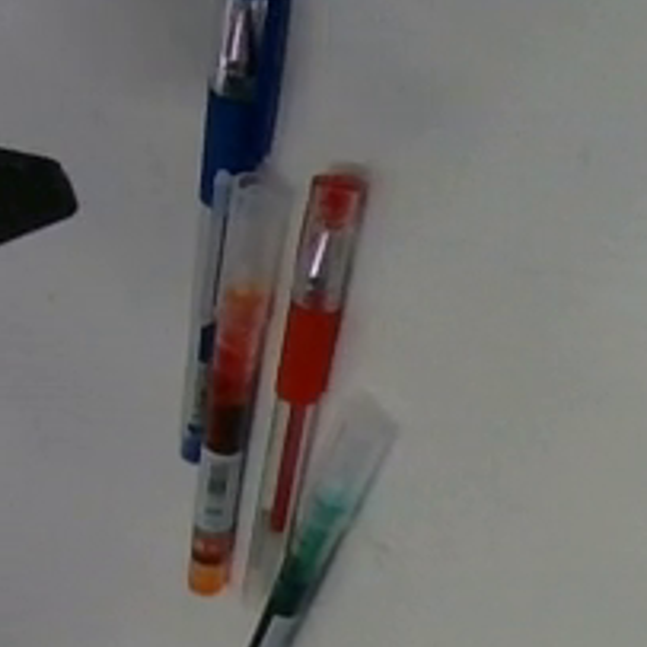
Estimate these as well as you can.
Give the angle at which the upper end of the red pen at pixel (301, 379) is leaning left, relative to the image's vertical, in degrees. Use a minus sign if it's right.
-11
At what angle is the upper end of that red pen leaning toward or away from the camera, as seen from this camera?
toward by 41 degrees
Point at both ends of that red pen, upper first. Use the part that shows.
(343, 163) and (260, 592)
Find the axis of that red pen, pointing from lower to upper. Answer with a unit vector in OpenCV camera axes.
[0.17, -0.77, -0.61]
